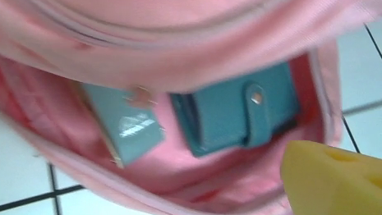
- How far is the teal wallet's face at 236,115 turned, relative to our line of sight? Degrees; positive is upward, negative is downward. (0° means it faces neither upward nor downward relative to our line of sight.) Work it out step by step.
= Normal (right, down, forward): (0.50, -0.02, -0.87)
Result: 1
